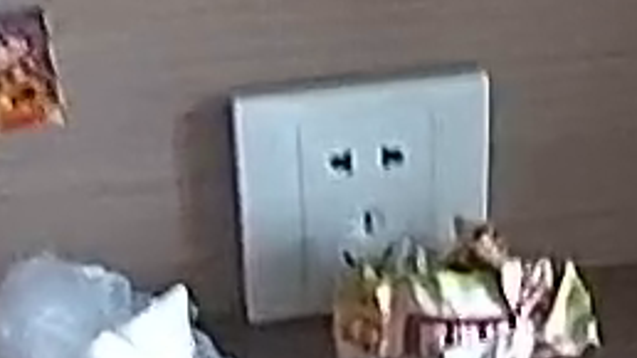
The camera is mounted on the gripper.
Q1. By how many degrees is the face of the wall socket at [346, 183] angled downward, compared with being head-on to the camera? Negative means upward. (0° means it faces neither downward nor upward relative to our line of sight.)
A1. 27

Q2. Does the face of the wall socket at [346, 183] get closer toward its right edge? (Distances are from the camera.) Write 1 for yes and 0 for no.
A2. 0

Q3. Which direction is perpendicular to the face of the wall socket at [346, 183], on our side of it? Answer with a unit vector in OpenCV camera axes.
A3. [0.17, 0.44, -0.88]

